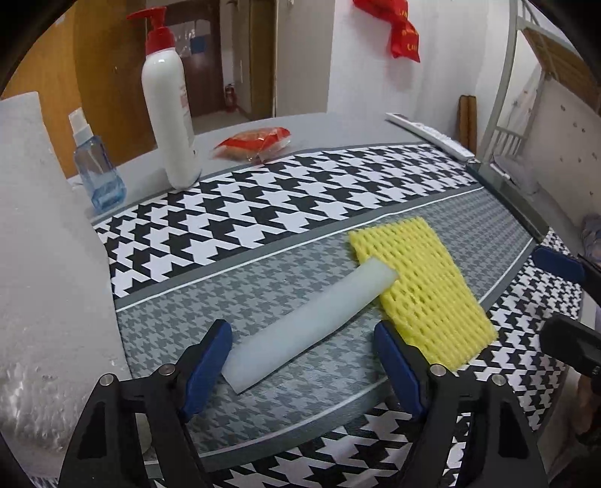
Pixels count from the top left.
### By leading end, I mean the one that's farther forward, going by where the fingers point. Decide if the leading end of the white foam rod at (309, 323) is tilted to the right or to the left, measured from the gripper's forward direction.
to the right

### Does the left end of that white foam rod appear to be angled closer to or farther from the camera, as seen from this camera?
closer to the camera

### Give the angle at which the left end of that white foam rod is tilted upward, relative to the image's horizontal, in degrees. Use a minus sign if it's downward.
-35

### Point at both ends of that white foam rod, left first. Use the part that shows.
(224, 377) and (389, 263)

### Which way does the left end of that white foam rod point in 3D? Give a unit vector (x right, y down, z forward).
x=-0.81, y=0.46, z=-0.36

